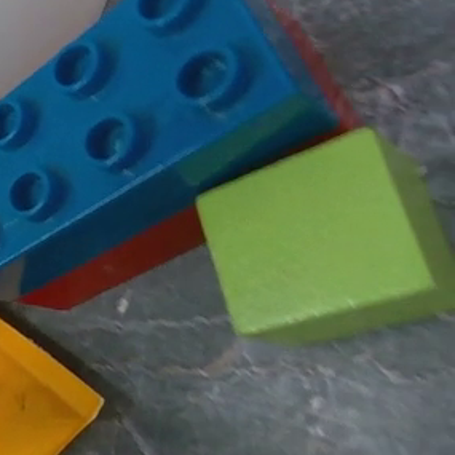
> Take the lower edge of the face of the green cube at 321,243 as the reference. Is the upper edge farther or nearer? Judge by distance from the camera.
Farther.
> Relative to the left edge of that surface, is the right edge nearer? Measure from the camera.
Yes.
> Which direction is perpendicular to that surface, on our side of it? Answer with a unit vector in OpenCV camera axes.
x=-0.35, y=-0.16, z=-0.92
